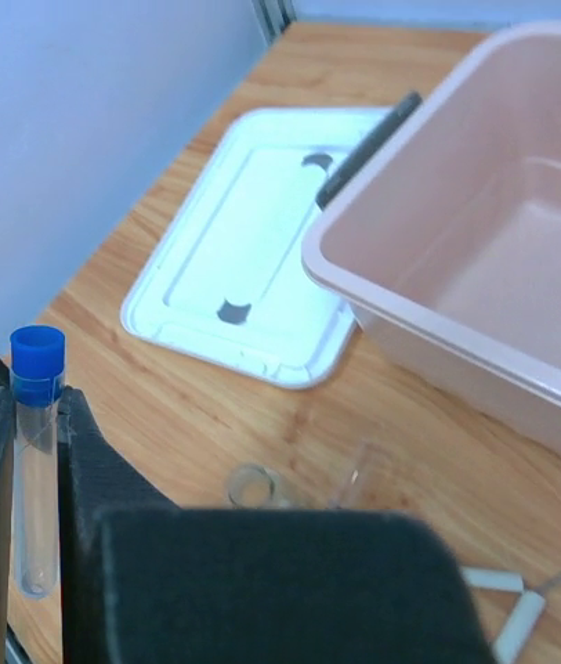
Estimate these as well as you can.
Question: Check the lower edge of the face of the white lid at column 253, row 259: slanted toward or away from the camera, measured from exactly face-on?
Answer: Toward the camera

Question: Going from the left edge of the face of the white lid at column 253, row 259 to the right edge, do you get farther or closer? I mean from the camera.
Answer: Closer

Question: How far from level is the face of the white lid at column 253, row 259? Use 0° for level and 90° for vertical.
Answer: 1°

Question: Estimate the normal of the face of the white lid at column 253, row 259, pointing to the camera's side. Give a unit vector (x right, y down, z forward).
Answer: [-0.26, -0.50, -0.82]

